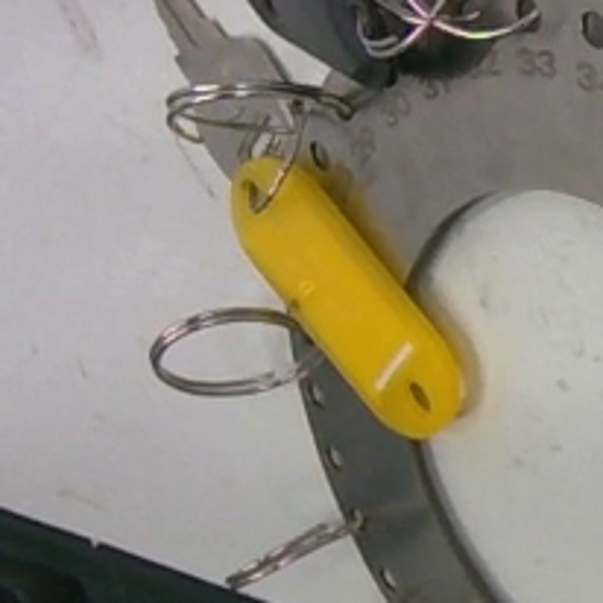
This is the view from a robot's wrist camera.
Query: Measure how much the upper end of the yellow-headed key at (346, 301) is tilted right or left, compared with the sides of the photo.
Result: Left by 37°.
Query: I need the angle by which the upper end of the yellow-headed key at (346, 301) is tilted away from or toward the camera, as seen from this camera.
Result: Away from the camera by 15°.
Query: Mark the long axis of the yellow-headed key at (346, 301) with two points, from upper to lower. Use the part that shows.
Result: (244, 164) and (440, 428)
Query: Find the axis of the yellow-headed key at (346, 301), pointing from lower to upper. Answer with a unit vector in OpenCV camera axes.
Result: [-0.52, -0.81, 0.27]
